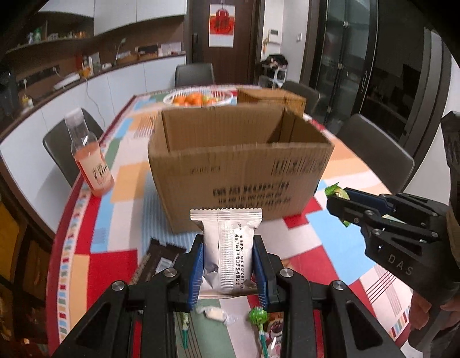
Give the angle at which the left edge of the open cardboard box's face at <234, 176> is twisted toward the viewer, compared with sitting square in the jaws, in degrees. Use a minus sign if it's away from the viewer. 11
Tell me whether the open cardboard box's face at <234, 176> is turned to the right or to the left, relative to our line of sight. To the right
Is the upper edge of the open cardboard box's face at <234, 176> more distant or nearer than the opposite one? Nearer
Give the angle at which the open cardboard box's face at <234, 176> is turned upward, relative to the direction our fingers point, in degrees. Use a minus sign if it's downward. -33
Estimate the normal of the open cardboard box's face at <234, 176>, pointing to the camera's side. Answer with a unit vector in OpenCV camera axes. x=0.20, y=0.67, z=-0.72
